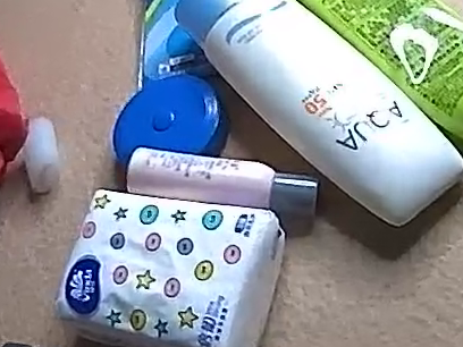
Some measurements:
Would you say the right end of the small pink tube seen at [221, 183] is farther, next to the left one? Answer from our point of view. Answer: No.
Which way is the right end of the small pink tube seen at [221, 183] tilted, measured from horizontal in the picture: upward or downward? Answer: Down.
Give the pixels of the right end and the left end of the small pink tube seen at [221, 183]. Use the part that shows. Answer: [316, 198] and [127, 167]
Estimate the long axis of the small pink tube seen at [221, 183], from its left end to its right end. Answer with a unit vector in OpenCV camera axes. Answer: [0.98, 0.16, -0.14]
